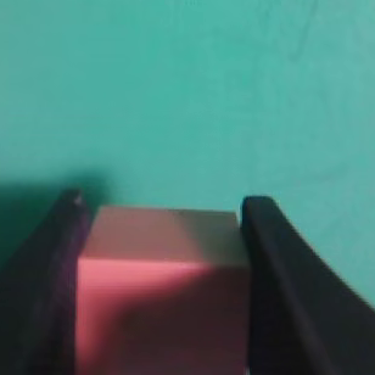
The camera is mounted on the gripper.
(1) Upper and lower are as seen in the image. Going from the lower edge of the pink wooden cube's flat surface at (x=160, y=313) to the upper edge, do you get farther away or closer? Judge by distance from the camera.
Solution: Closer
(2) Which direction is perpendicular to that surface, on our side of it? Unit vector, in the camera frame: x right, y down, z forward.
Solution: [0.02, 0.30, -0.95]
